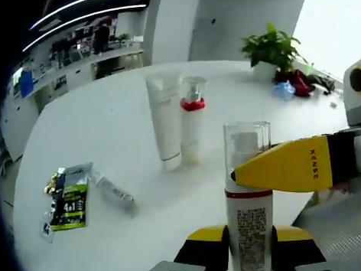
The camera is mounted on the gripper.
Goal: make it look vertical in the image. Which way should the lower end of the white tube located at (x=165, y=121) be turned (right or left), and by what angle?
Turn it left by 5°.

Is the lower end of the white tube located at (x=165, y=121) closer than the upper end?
No.

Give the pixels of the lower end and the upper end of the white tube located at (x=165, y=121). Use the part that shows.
(x=172, y=170) and (x=163, y=72)

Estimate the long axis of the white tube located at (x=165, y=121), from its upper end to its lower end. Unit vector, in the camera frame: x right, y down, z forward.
x=0.07, y=0.83, z=0.56

